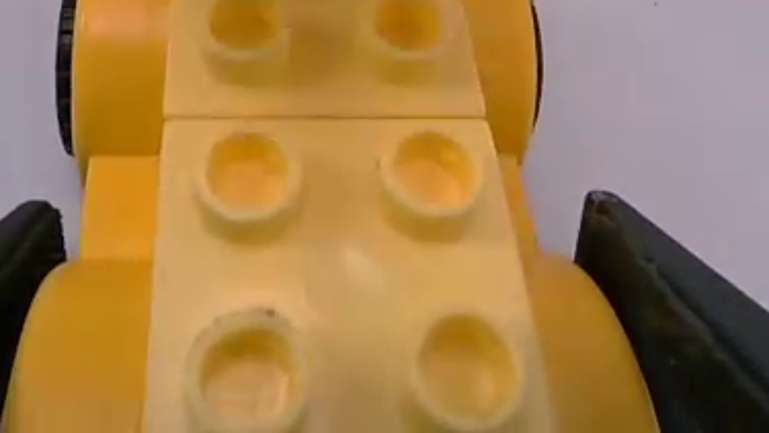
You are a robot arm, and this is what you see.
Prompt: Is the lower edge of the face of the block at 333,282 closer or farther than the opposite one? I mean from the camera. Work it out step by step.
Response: Normal (right, down, forward): [0.11, -0.34, -0.93]
Result: Closer

